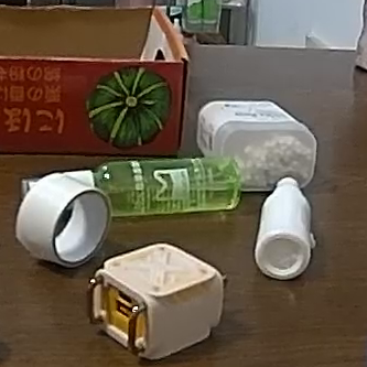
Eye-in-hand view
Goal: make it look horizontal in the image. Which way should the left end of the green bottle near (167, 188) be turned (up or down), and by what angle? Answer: turn it 2° up
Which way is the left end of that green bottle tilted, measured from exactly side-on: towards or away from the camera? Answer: towards the camera
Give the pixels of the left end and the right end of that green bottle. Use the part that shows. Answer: (93, 190) and (241, 186)
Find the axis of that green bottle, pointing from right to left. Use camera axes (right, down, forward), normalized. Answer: [-0.95, 0.03, -0.30]
